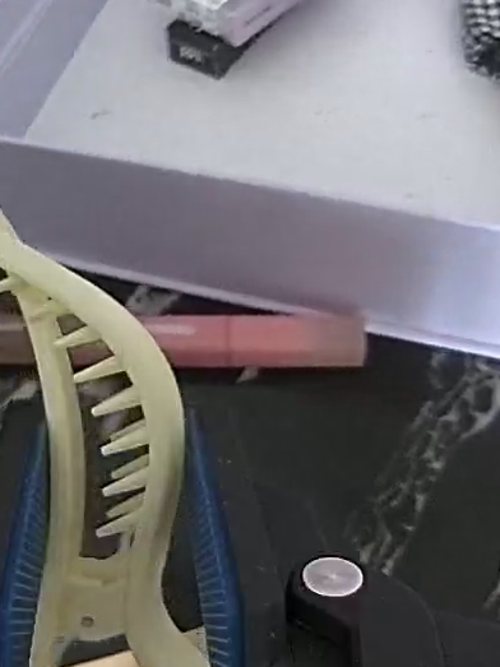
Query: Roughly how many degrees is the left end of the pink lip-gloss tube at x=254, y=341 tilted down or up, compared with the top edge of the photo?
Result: 1 deg down
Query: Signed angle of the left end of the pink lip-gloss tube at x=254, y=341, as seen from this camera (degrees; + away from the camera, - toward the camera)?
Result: 2
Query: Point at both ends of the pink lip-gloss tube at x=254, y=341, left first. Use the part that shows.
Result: x=141, y=342 and x=367, y=338
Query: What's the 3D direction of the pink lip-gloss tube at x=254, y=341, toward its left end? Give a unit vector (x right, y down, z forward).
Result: [-1.00, 0.02, 0.04]
